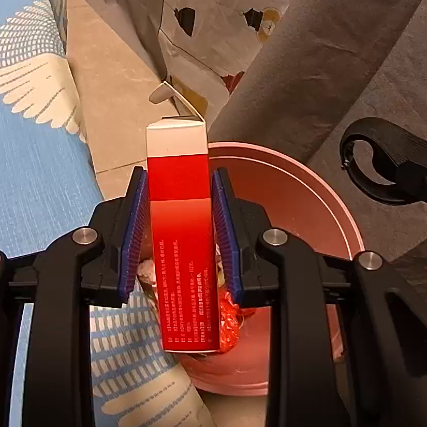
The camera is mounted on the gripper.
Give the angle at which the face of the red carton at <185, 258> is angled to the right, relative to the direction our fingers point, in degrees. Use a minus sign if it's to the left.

-10

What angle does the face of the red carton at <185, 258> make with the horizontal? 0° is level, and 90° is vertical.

39 deg.

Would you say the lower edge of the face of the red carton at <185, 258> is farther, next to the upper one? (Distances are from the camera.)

Yep.

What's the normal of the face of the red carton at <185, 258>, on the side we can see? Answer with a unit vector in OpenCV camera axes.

x=-0.04, y=0.16, z=-0.99

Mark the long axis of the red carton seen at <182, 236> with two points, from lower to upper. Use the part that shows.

<193, 353> and <171, 117>

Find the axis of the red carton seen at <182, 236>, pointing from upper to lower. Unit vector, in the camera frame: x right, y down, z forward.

x=0.09, y=0.99, z=0.14

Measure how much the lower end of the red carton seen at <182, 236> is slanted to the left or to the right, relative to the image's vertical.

To the right by 5 deg.

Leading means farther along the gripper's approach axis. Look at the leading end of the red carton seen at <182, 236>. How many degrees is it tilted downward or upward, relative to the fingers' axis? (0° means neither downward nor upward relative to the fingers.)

Upward by 61 deg.

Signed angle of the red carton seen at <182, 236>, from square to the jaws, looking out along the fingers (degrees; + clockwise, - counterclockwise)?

-6

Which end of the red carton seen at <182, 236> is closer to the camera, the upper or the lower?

The upper end.

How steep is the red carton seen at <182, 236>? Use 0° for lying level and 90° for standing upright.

30 deg.

